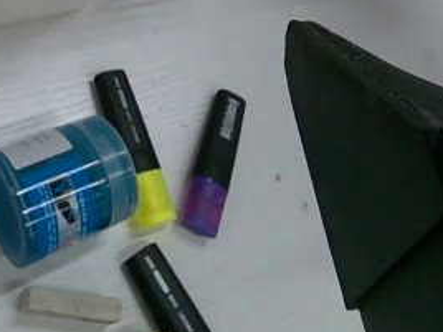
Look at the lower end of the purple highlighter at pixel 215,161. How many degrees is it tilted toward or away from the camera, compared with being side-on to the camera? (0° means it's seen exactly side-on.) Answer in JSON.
{"direction": "toward", "degrees": 27}

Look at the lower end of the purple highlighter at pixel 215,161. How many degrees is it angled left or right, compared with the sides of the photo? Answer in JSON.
{"direction": "left", "degrees": 14}

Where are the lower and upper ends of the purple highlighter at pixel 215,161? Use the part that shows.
197,233 and 232,92

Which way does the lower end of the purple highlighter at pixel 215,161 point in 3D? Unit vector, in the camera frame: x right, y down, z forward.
x=-0.23, y=0.87, z=-0.44

